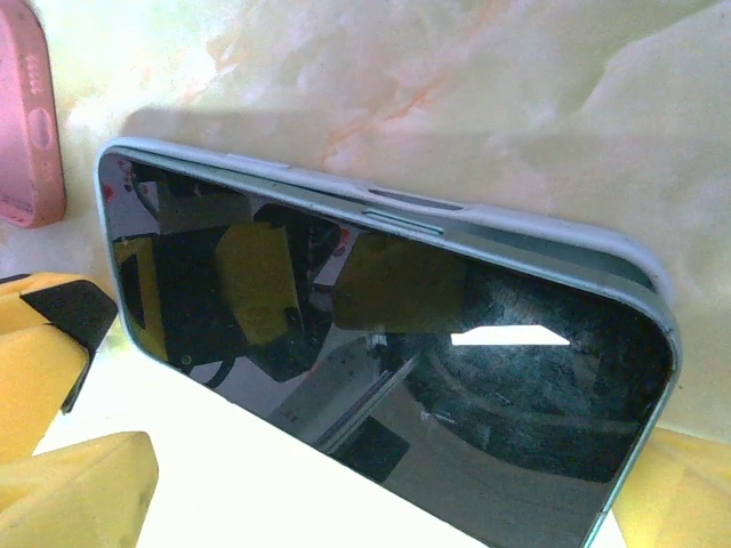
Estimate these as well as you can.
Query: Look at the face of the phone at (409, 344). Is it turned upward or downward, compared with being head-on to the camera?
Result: down
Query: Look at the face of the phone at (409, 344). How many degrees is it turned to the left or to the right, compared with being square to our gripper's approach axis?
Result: left by 28 degrees
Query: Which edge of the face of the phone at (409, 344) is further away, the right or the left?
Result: left
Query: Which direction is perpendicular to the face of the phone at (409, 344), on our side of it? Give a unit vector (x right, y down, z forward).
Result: x=-0.47, y=0.32, z=-0.82
